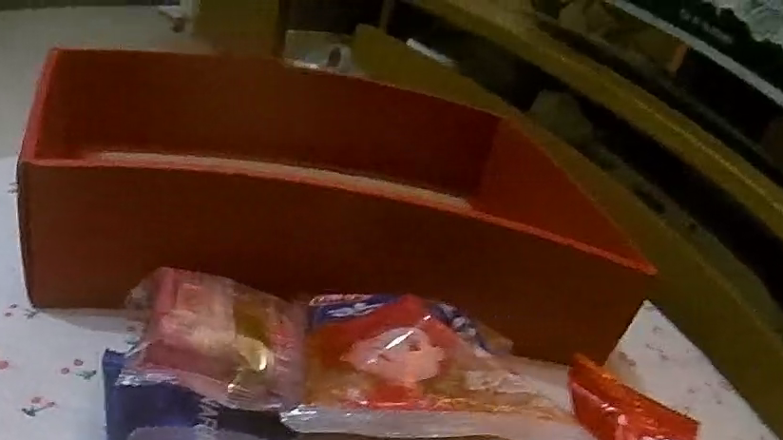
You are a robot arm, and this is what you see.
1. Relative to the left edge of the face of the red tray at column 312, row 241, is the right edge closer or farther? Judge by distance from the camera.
farther
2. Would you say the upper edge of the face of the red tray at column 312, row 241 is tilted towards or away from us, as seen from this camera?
towards us
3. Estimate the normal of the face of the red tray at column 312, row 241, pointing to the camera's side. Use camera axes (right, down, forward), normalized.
x=0.28, y=0.49, z=-0.83
